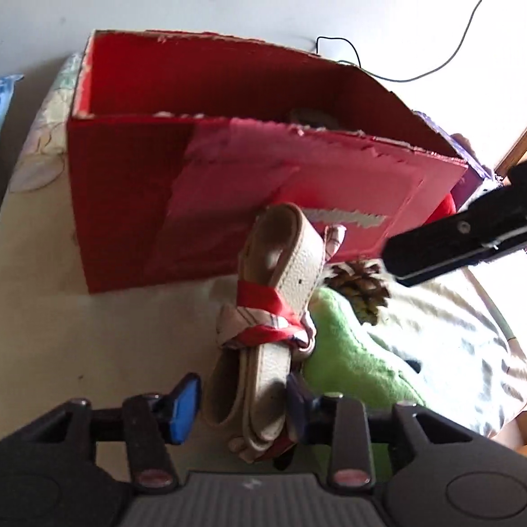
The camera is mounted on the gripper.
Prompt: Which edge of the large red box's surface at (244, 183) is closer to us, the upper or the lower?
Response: Upper

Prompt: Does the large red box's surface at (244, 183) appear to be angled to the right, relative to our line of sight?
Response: Yes

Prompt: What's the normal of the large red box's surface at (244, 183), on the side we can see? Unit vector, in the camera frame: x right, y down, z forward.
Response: x=0.34, y=0.78, z=-0.53

